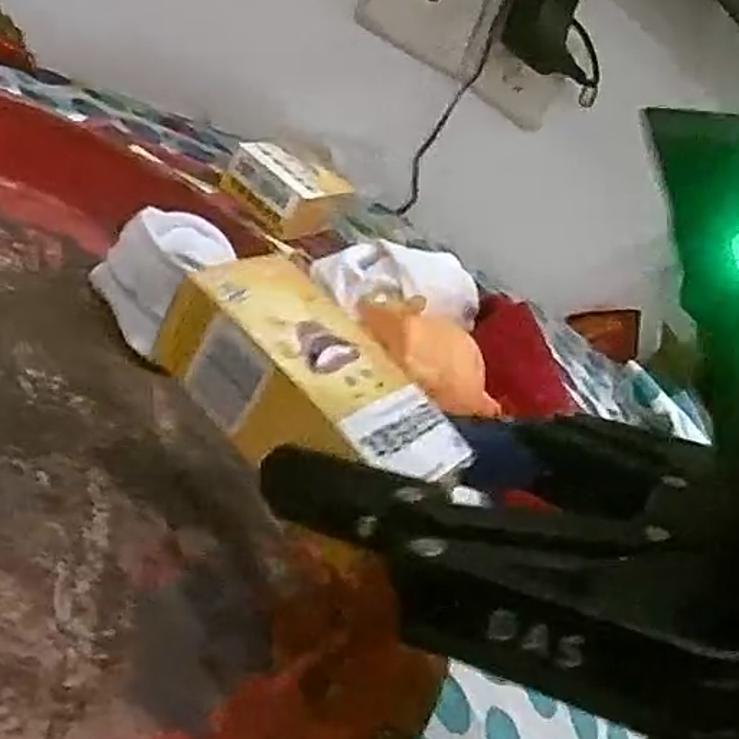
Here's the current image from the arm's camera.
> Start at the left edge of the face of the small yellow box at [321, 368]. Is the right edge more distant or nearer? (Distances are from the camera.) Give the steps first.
Normal (right, down, forward): x=0.55, y=-0.70, z=-0.45
Result: More distant.
